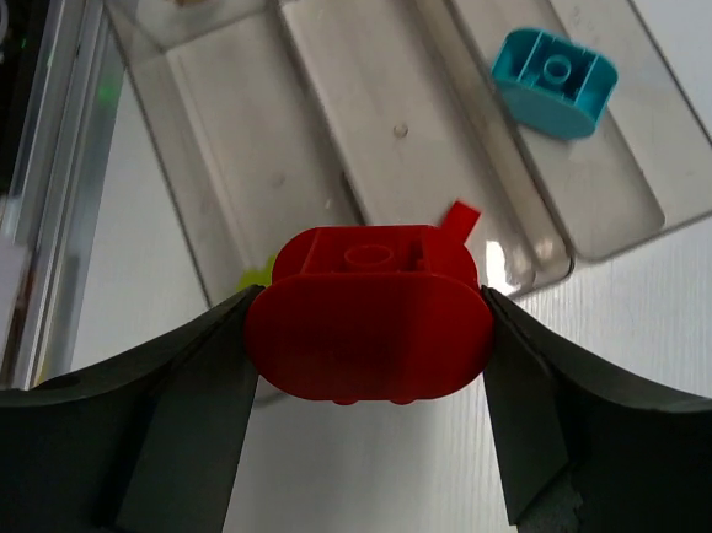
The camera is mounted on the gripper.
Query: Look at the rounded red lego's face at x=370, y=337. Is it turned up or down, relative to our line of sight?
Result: down
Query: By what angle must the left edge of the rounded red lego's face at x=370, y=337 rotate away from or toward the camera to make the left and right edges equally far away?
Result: turn it 1° toward the camera
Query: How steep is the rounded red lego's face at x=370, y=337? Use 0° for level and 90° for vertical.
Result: 34°
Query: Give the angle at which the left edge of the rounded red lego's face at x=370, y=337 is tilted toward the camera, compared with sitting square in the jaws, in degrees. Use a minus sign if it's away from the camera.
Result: 2
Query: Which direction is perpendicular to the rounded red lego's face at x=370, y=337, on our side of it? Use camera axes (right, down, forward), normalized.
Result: x=-0.05, y=0.46, z=-0.89
